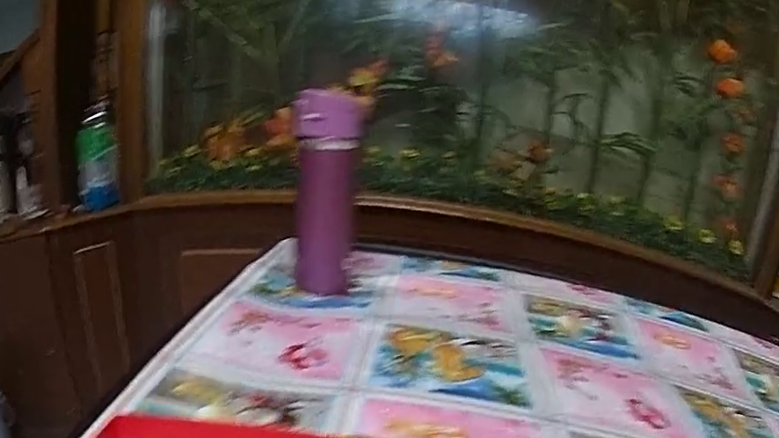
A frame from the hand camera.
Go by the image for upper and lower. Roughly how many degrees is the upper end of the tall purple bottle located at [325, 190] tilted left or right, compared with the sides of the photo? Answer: Right by 3 degrees
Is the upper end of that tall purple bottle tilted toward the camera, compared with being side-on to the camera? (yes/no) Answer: Yes
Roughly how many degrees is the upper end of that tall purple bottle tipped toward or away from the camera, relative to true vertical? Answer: Toward by 1 degree
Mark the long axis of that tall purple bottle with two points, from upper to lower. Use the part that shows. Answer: [332, 89] and [320, 294]
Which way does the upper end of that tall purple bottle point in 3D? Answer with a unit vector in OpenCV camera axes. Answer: (0.10, -0.98, -0.19)
